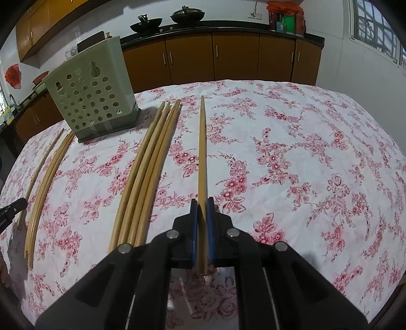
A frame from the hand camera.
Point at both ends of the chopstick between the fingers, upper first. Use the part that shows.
(202, 95) and (202, 274)
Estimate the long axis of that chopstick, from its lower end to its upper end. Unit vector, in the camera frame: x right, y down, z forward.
[0.00, -0.76, 0.64]
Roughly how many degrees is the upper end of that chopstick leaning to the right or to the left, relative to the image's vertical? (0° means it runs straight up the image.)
0 deg
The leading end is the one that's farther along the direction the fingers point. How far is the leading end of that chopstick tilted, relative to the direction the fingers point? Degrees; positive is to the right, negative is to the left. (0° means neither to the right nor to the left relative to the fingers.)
0
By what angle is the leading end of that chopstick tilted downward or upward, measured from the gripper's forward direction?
up by 35 deg
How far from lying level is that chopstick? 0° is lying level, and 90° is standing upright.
0 deg
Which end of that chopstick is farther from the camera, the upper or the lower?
upper
